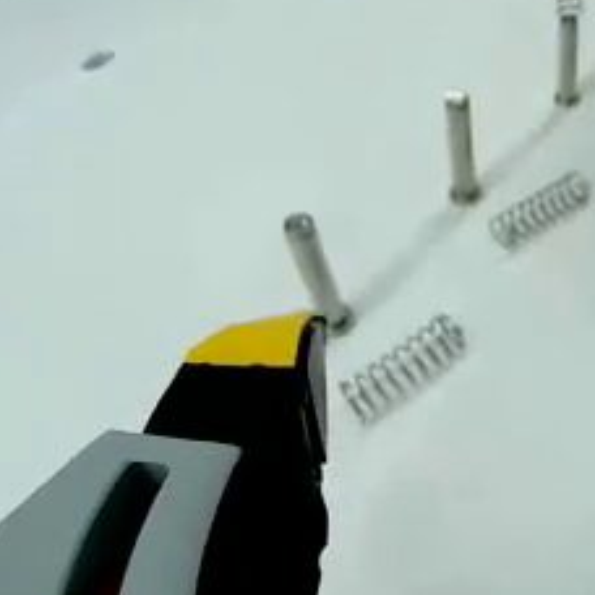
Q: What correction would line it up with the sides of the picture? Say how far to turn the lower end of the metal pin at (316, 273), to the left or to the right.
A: Turn it 24° to the left.
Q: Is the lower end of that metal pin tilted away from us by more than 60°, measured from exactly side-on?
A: No.
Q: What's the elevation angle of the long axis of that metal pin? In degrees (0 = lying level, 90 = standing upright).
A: 88°.
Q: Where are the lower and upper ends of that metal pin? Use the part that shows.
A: (343, 331) and (292, 215)
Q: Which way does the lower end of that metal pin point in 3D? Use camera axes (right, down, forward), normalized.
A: [0.29, 0.60, 0.74]
